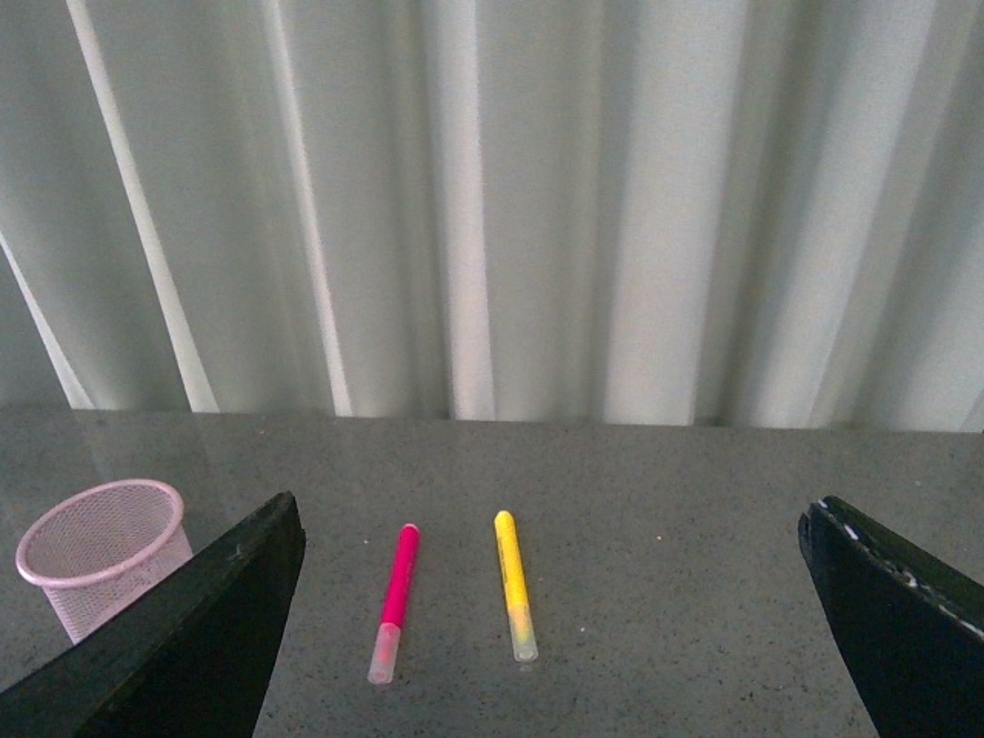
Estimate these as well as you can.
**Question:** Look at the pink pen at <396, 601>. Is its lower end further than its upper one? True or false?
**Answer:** False.

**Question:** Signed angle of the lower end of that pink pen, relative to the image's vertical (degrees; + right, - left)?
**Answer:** -12

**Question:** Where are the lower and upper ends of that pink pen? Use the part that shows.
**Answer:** <377, 684> and <413, 524>

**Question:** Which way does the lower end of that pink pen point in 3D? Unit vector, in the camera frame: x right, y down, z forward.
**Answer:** (-0.05, 0.52, -0.85)

